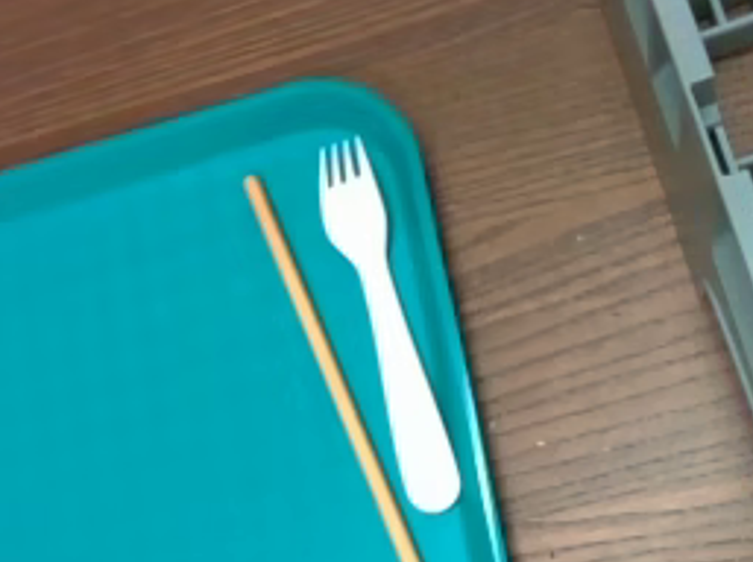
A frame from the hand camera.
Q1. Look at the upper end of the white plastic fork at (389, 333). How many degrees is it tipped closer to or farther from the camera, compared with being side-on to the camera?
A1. farther from the camera by 20°

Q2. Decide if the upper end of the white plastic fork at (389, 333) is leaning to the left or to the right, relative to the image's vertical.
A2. to the left

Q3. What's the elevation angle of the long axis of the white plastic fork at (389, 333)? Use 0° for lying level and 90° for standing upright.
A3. 1°

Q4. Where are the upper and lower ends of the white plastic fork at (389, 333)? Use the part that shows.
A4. (335, 143) and (440, 511)

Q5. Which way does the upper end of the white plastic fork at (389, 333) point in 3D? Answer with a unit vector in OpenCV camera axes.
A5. (-0.24, -0.89, 0.37)

